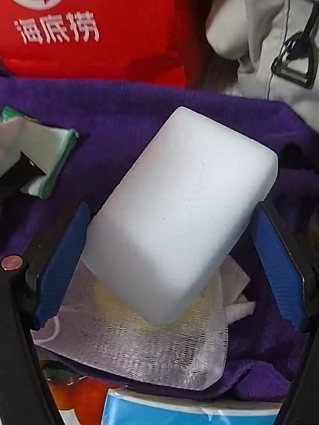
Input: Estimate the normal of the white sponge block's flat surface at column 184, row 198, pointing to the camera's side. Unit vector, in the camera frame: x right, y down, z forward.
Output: x=-0.27, y=-0.24, z=-0.93
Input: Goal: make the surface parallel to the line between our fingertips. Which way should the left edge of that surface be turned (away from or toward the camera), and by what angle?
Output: Turn it toward the camera by 14 degrees.
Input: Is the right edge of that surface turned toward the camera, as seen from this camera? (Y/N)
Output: Y
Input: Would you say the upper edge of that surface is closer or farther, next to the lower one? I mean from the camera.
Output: Farther.
